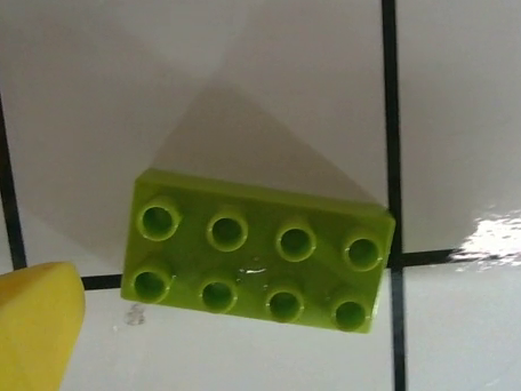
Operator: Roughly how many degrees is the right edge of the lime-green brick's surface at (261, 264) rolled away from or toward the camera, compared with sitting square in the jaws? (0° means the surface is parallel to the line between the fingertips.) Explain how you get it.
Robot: Normal (right, down, forward): (-0.04, 0.22, -0.98)
Line between the fingertips: (1.00, 0.01, -0.09)
Result: 3 deg away.
